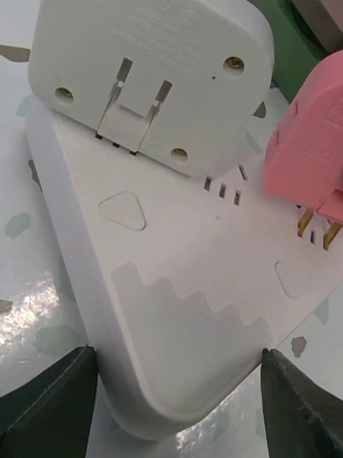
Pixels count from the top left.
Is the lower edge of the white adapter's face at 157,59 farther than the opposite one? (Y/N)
Y
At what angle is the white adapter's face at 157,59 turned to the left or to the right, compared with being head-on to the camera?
Left by 13 degrees.
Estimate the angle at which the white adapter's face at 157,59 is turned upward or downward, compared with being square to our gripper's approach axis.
Down by 7 degrees.
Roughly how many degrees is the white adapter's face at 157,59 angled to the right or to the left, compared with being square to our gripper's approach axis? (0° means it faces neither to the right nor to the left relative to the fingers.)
Left by 8 degrees.
